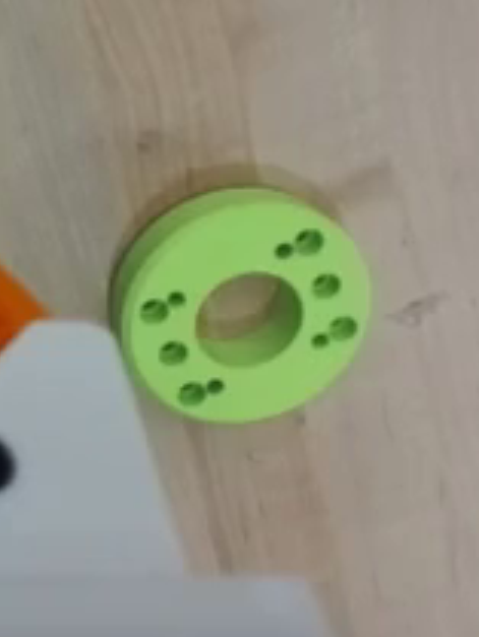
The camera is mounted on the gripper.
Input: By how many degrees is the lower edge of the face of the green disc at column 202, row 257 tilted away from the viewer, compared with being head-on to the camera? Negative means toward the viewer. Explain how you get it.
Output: Normal (right, down, forward): [0.37, 0.45, -0.81]
Result: 26
